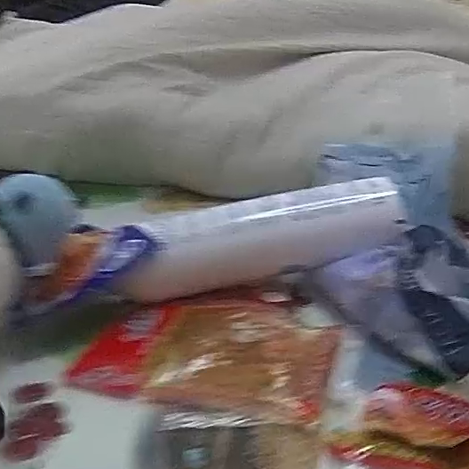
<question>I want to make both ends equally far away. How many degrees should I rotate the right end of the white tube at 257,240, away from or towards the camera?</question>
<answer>turn it 5° towards the camera</answer>
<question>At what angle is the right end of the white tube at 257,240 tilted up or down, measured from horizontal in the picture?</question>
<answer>15° up</answer>
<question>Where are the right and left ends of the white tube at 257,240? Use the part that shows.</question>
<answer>403,203 and 113,282</answer>
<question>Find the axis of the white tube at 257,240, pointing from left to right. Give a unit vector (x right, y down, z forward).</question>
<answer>(0.96, -0.27, 0.06)</answer>
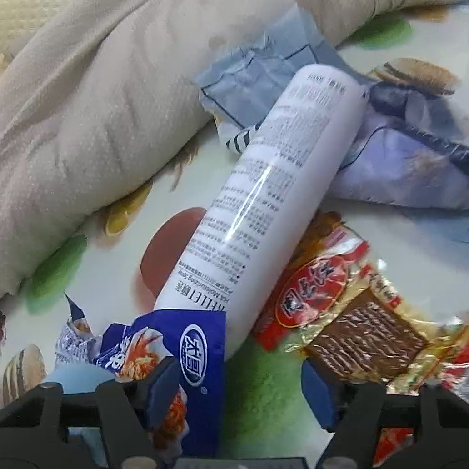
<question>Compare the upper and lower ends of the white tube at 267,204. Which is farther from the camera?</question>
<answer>upper</answer>
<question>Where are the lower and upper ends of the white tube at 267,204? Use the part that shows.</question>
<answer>190,337 and 345,73</answer>
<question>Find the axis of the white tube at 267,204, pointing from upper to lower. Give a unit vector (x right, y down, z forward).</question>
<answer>(-0.50, 0.86, -0.14)</answer>
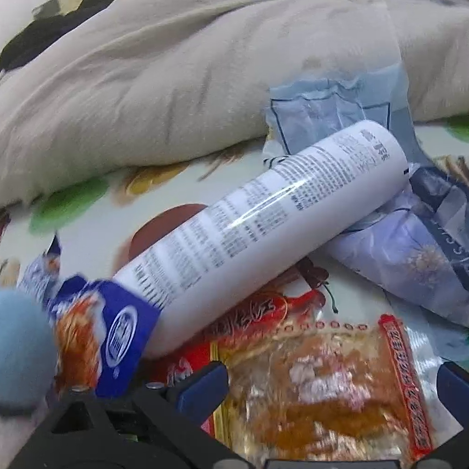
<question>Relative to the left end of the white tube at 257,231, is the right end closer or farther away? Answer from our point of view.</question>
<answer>farther away</answer>
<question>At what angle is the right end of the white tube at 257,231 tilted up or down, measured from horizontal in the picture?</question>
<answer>35° up</answer>
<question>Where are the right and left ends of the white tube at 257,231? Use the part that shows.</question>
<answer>397,142 and 126,332</answer>
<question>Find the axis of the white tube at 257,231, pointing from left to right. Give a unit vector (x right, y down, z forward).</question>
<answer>(0.82, -0.57, 0.08)</answer>
